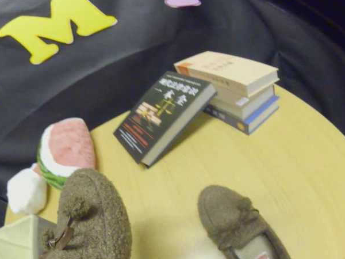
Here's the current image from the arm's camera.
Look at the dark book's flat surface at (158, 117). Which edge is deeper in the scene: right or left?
left
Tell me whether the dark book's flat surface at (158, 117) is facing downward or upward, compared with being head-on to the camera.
up
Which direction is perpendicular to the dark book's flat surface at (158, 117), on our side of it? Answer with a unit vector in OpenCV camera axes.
[-0.53, -0.43, -0.73]
